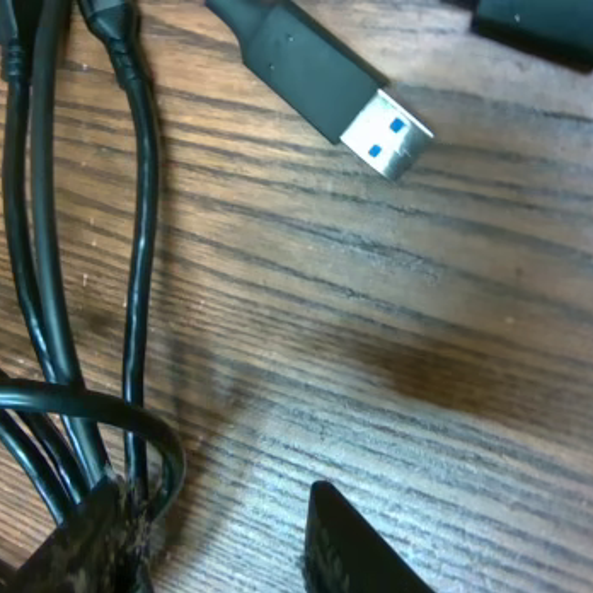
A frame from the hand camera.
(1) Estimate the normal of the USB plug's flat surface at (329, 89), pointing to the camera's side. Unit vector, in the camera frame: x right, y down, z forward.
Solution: x=-0.33, y=0.24, z=-0.91
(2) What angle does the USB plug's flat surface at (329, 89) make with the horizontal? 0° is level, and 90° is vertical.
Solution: 5°
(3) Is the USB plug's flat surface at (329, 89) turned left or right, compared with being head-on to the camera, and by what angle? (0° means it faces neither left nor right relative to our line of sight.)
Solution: 16° left
